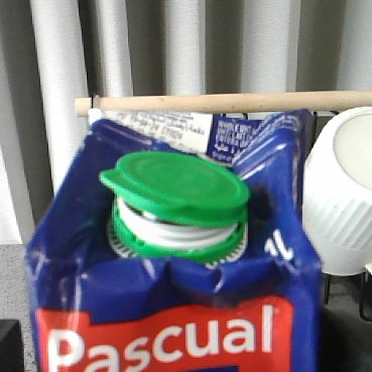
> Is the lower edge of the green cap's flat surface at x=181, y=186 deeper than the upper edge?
no
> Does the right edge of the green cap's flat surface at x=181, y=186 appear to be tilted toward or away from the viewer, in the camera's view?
away
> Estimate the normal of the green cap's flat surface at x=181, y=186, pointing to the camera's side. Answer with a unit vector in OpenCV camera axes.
[0.18, -0.89, -0.42]
